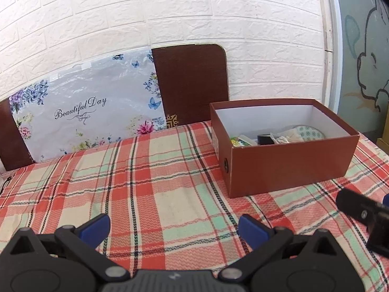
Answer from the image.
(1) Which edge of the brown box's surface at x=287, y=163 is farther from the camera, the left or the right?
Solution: the right edge
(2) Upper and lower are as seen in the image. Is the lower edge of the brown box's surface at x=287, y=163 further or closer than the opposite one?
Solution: further
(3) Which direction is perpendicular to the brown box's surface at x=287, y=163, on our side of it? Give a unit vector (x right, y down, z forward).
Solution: x=0.11, y=0.56, z=-0.82
